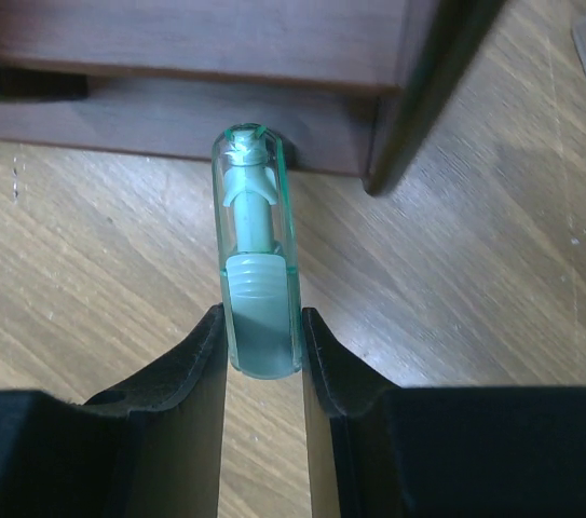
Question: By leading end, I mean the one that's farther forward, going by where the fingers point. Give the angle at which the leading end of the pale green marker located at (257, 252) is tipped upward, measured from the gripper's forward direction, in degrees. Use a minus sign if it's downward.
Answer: 50

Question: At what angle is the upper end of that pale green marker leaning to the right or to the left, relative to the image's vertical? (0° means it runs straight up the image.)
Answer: left by 5 degrees

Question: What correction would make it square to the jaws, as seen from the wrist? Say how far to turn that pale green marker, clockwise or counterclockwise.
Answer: turn it CW by 5 degrees

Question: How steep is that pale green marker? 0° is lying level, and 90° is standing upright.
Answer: 8 degrees

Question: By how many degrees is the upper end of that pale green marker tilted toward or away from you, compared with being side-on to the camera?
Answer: toward by 9 degrees

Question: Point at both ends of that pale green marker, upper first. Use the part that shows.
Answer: (246, 124) and (269, 379)

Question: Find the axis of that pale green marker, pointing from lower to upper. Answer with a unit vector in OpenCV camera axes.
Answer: x=-0.07, y=-0.98, z=-0.17

